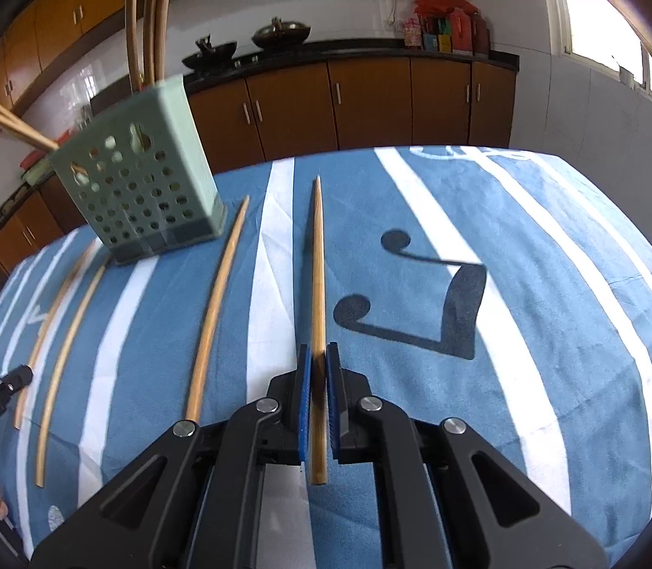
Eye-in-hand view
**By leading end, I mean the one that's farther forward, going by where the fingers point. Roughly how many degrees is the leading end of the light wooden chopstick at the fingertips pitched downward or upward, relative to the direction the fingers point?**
Up by 32°.

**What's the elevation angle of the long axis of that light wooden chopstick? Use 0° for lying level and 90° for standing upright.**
2°.

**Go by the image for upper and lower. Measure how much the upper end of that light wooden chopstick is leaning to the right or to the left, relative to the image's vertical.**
0°.

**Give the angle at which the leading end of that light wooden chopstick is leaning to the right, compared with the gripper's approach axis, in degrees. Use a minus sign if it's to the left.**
0

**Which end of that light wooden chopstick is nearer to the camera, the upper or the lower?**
Lower.

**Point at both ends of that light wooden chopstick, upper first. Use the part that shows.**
(318, 176) and (318, 484)

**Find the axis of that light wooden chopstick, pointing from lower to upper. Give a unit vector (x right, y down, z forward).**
[-0.02, -0.73, 0.68]

